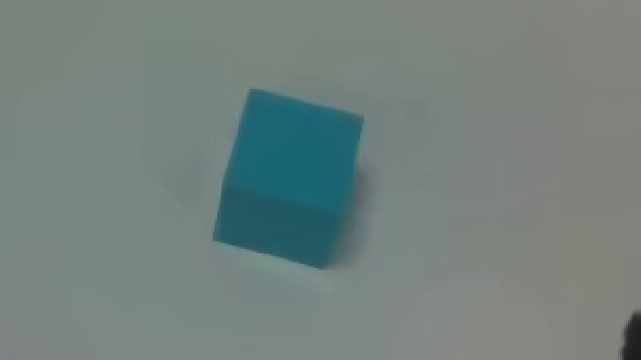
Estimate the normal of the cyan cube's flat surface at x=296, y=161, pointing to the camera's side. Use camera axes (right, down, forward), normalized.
(0.18, -0.52, -0.83)
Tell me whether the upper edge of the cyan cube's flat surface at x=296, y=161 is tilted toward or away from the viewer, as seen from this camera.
away
